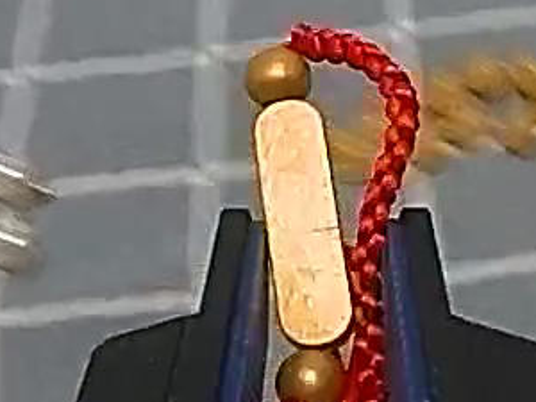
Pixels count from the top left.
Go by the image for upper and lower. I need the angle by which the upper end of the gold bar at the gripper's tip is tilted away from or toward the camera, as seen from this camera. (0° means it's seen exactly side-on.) 30° away
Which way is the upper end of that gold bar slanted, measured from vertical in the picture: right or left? Left
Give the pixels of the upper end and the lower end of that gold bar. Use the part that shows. 286,99 and 321,345
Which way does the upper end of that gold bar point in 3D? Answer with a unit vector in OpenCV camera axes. [-0.10, -0.86, 0.51]
